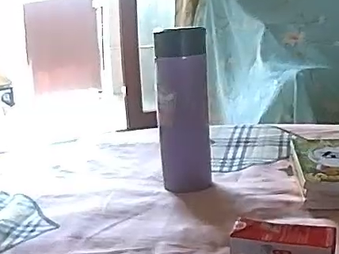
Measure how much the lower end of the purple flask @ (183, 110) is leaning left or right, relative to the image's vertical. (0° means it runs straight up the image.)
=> Right by 2 degrees.
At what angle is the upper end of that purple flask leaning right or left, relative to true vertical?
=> Right by 1 degree.
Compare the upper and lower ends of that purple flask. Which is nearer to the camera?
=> Upper.
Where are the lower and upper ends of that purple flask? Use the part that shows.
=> (188, 192) and (181, 27)
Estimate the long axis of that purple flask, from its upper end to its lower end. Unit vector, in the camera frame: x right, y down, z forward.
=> [0.06, 0.98, 0.18]
